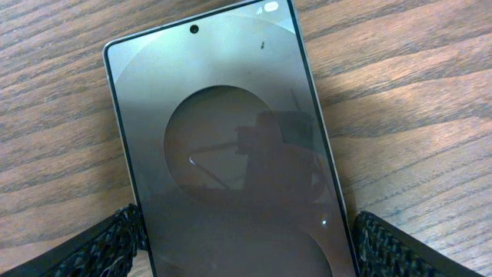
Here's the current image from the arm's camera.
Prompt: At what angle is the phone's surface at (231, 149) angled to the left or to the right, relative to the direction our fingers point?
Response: 3 deg left.

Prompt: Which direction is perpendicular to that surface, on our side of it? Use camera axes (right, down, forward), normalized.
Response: x=-0.06, y=-0.03, z=-1.00

